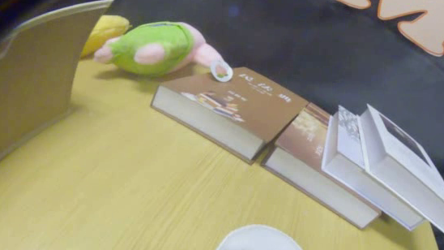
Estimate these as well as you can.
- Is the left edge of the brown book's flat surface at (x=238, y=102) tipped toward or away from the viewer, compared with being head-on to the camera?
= toward
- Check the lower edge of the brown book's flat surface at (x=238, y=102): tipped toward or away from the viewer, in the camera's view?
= toward
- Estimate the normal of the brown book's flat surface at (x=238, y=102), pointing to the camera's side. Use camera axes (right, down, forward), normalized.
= x=0.35, y=-0.80, z=-0.49
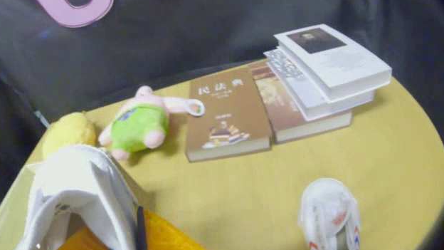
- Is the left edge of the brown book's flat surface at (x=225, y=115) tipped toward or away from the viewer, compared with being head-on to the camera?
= away
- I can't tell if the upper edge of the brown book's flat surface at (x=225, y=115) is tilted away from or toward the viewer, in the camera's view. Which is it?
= away
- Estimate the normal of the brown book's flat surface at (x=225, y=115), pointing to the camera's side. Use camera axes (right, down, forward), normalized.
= x=-0.22, y=-0.67, z=-0.71
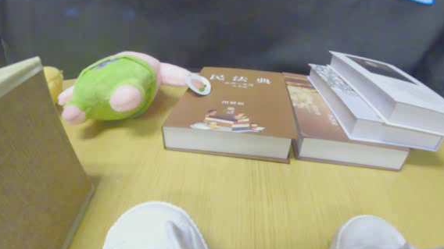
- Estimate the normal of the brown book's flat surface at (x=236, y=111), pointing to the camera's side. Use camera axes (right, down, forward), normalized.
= x=0.01, y=-0.83, z=-0.56
